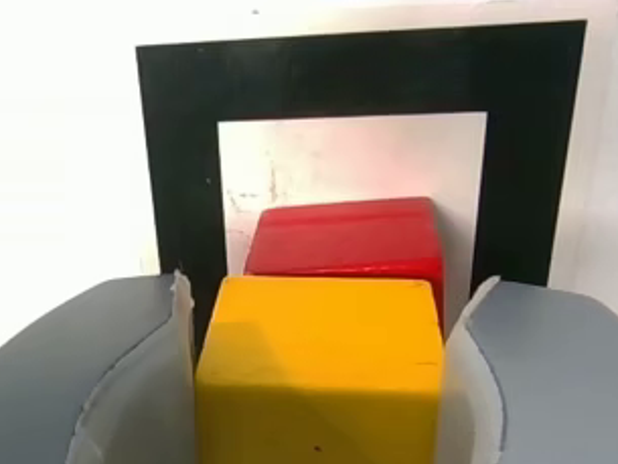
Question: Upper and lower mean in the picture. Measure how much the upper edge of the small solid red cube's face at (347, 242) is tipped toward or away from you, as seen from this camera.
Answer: away from me by 67°

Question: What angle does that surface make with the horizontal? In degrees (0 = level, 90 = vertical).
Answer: 90°

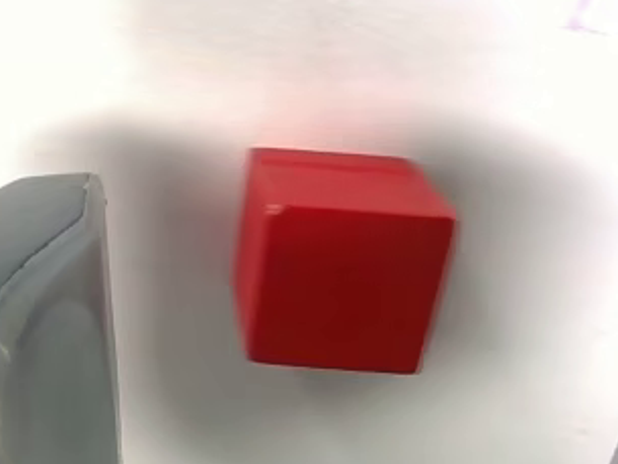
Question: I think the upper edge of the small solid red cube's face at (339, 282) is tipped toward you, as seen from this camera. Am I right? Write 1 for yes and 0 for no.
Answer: 1

